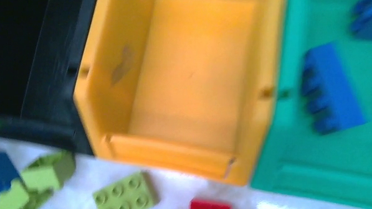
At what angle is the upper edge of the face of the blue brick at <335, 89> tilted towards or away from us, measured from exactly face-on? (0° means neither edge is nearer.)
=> 17° away.
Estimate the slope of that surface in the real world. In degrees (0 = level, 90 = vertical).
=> 1°.
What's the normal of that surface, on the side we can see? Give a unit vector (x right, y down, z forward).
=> [-0.13, -0.24, -0.96]
